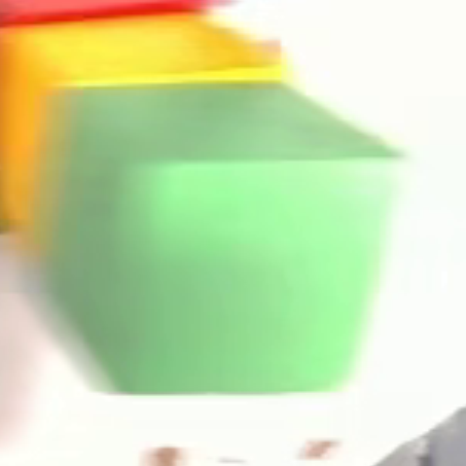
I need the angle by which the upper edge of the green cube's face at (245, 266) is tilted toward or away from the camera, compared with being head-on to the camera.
27 deg toward
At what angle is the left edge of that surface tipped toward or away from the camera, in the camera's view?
14 deg toward
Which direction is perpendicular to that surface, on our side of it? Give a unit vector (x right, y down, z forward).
x=0.21, y=0.42, z=-0.88
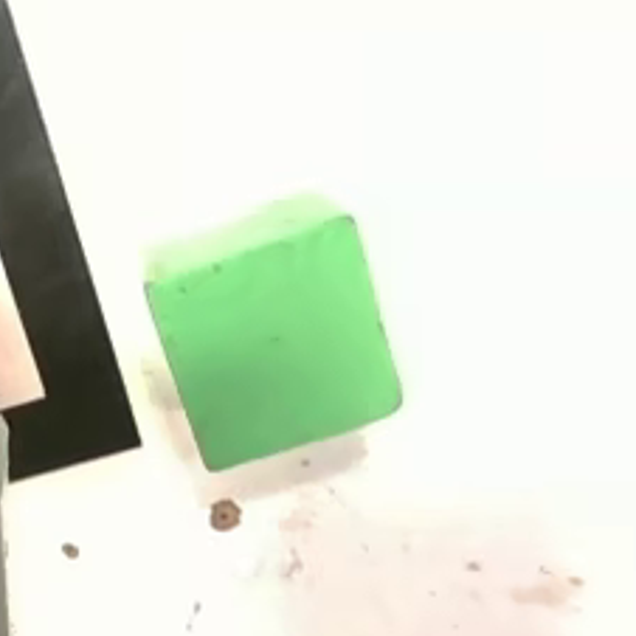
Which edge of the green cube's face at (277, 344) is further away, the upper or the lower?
lower
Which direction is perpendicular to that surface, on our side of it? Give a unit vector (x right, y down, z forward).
x=0.16, y=0.23, z=-0.96
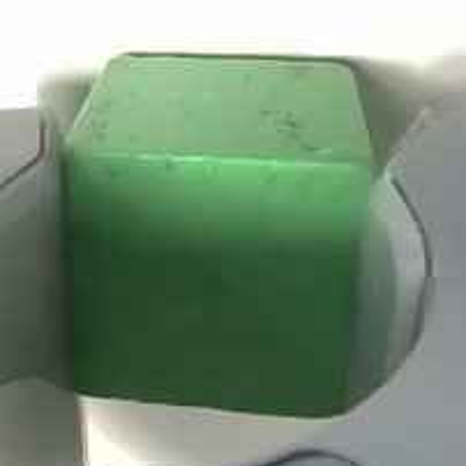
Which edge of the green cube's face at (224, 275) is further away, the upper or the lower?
lower
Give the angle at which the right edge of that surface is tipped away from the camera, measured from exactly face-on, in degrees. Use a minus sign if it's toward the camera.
-3
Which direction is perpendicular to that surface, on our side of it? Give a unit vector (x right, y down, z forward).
x=-0.04, y=0.37, z=-0.93
